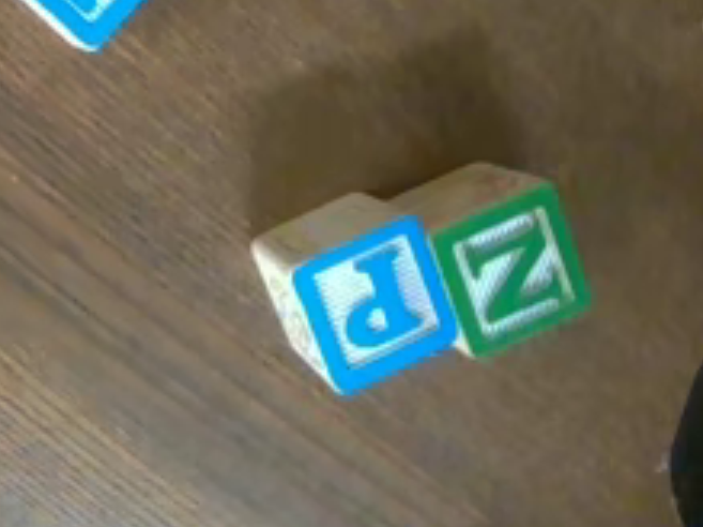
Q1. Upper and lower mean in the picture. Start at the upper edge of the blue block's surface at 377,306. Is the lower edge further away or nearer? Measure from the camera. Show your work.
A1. Normal (right, down, forward): x=0.35, y=0.23, z=-0.91
Result: further away

